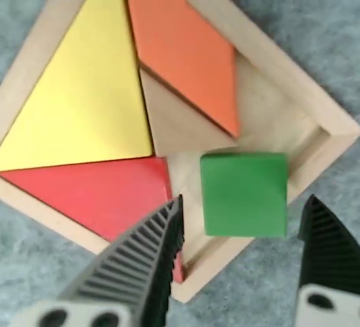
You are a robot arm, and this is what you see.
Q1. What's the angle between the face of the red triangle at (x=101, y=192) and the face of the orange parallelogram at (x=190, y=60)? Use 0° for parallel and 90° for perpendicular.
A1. 6 degrees

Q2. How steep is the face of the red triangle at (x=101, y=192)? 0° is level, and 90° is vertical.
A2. 1 degree

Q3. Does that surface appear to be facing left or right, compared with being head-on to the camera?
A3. left

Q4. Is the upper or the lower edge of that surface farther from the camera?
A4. lower

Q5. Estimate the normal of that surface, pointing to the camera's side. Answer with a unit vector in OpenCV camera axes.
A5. (-0.15, 0.45, -0.88)

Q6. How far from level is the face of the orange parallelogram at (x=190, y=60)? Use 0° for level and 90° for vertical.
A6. 5 degrees

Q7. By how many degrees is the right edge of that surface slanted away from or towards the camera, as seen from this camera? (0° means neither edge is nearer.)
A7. towards by 2 degrees

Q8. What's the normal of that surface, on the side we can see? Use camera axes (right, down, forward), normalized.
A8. (-0.07, 0.41, -0.91)

